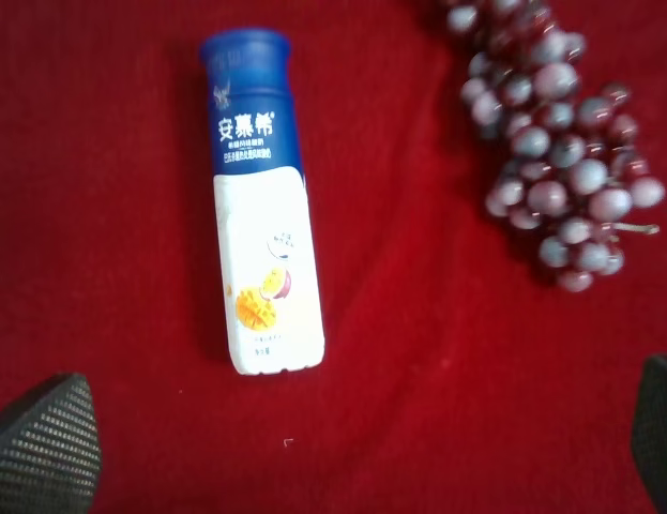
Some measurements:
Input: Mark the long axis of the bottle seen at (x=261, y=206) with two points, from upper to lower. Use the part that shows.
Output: (x=241, y=30) and (x=279, y=372)
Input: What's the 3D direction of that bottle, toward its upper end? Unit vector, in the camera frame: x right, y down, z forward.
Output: x=-0.11, y=-0.99, z=0.03
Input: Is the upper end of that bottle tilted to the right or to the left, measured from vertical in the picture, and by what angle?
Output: Left by 6 degrees.
